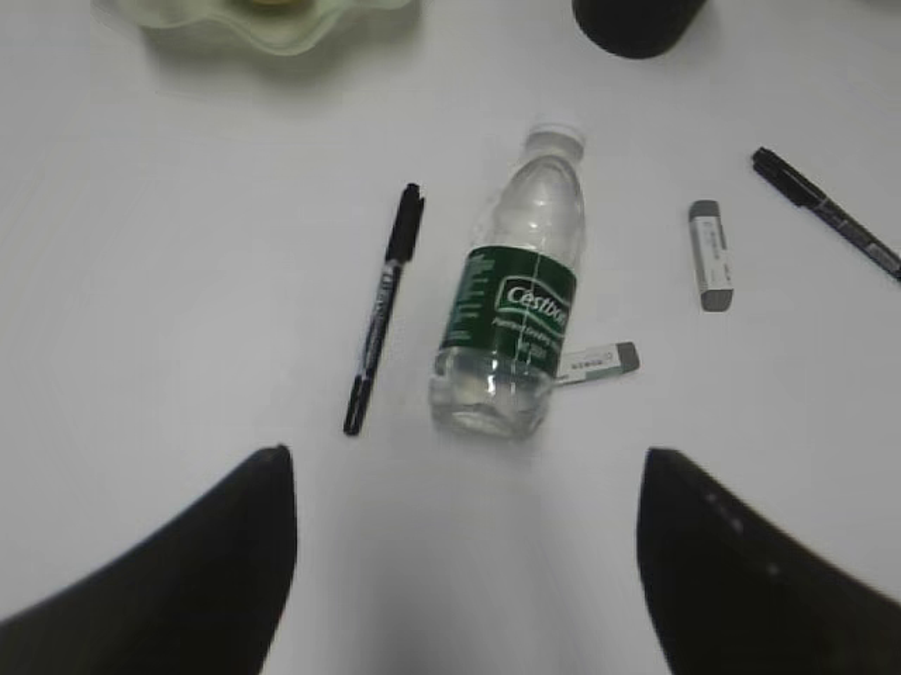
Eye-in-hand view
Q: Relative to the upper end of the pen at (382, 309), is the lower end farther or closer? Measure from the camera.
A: closer
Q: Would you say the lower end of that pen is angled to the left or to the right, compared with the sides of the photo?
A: to the left
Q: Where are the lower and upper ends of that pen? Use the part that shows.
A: (348, 435) and (417, 185)
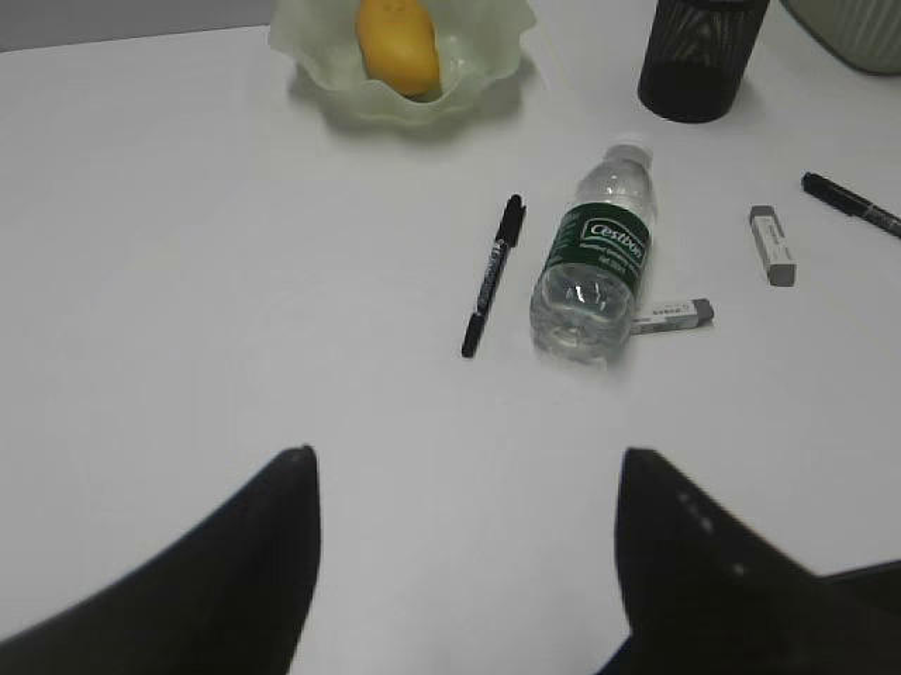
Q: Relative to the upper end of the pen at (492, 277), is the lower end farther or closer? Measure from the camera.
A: closer
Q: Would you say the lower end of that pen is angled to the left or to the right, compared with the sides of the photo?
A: to the left
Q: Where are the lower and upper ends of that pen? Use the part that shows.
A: (465, 357) and (519, 196)
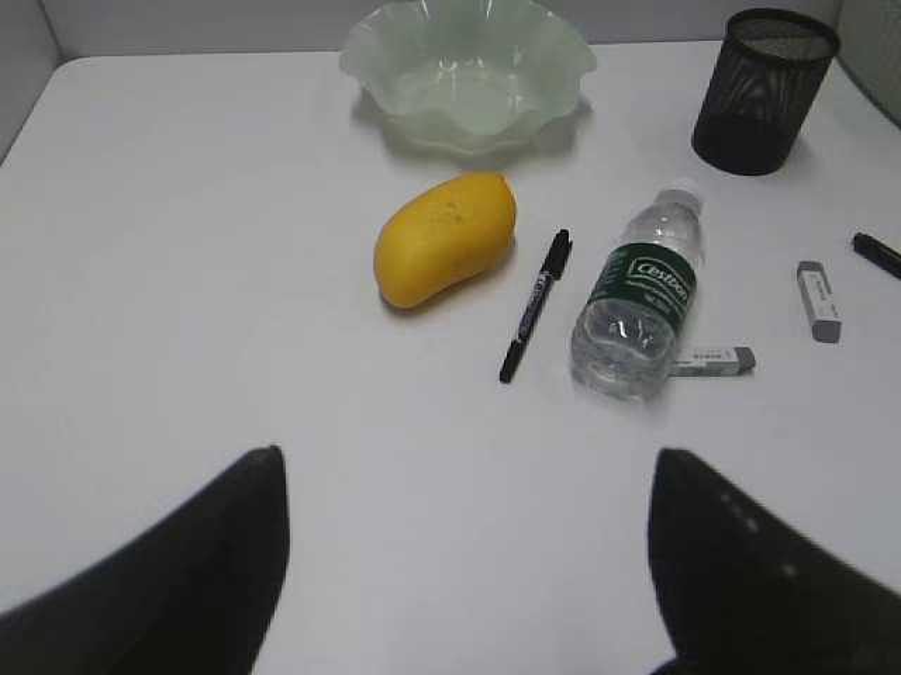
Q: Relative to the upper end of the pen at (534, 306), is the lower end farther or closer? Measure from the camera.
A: closer
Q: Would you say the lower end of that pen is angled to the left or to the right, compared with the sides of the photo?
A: to the left
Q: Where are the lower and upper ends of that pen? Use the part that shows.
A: (502, 381) and (567, 230)
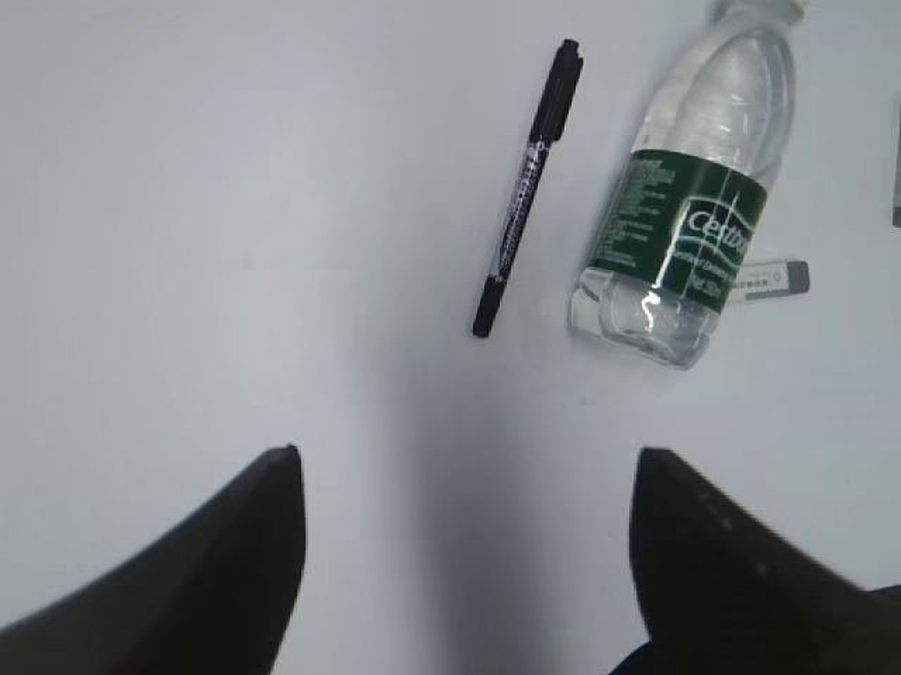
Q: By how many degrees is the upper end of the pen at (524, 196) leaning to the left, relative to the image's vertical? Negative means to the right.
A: -18
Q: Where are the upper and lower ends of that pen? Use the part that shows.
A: (574, 41) and (478, 337)
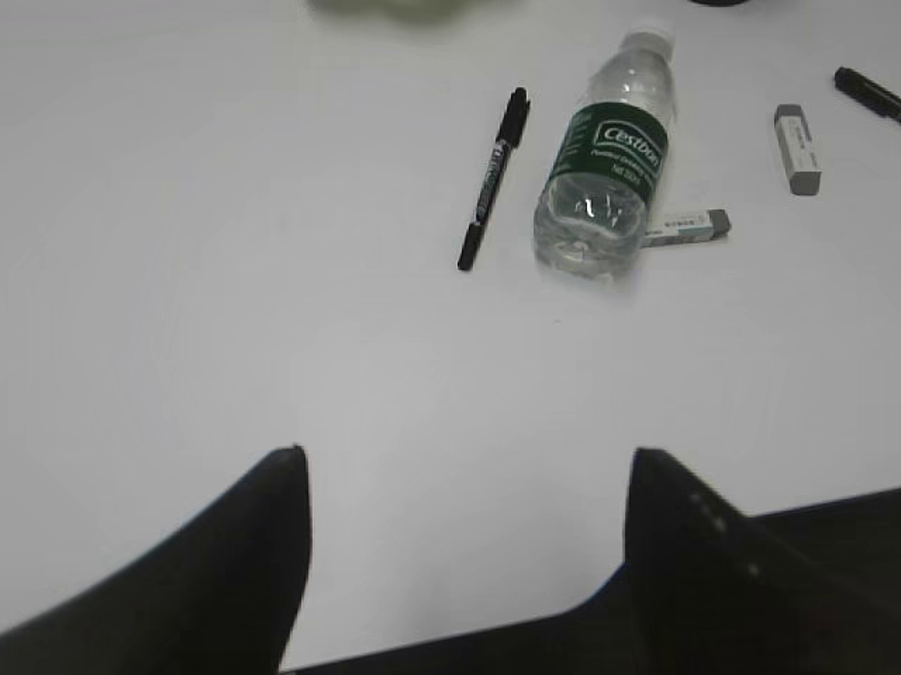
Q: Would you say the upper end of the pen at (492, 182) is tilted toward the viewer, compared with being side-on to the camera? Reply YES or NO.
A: NO
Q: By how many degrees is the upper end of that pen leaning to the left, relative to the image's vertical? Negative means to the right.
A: -19
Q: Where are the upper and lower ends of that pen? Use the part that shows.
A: (524, 88) and (461, 270)
